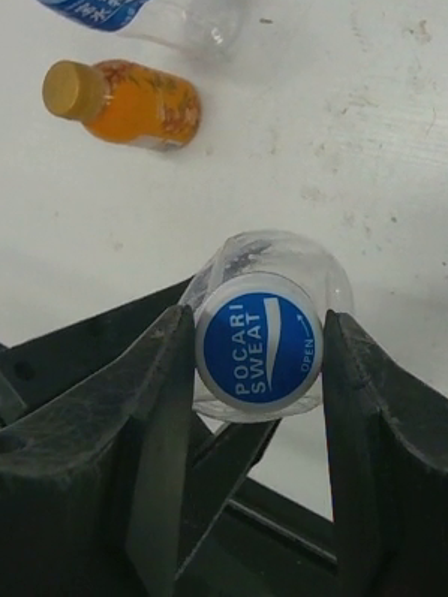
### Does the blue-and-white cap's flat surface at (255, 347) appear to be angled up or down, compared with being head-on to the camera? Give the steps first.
Normal (right, down, forward): (-0.06, 0.09, -0.99)
Result: Down.

